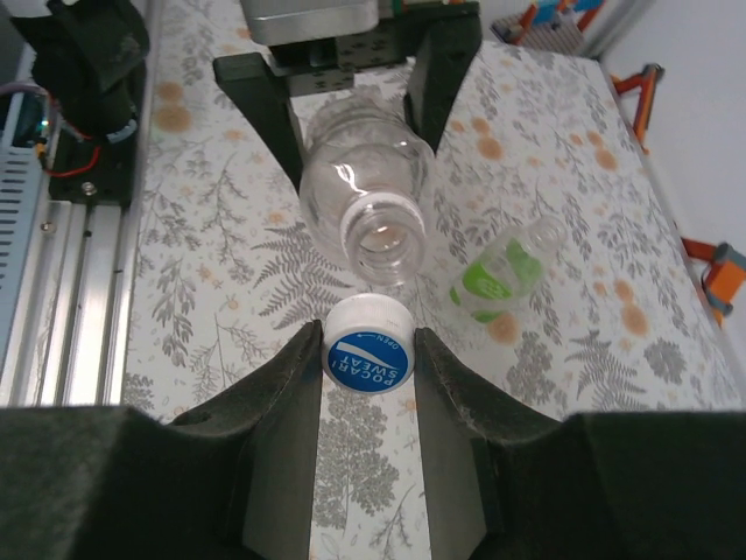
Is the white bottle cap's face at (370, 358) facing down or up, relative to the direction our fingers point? up
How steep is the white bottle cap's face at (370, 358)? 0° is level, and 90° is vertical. 57 deg
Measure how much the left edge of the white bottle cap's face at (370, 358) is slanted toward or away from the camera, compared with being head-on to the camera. 0 deg
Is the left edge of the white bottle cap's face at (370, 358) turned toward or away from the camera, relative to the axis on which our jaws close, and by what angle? toward the camera by 1 deg
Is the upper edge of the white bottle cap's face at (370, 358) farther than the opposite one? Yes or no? no
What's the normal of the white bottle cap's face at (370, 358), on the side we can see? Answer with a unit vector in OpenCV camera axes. (0.00, 0.50, -0.87)
